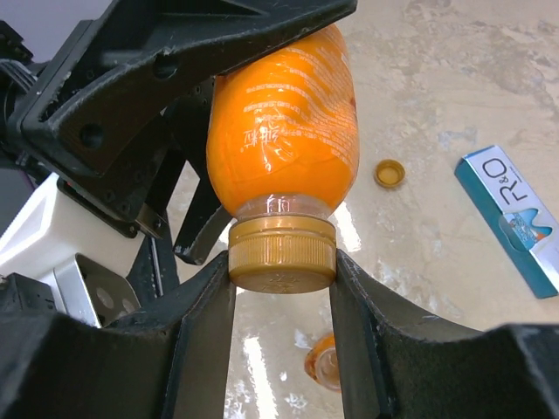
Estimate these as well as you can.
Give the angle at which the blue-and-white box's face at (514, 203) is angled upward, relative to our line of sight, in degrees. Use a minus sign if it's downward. 21
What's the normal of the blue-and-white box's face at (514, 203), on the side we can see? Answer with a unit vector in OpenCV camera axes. x=-0.18, y=-0.32, z=-0.93
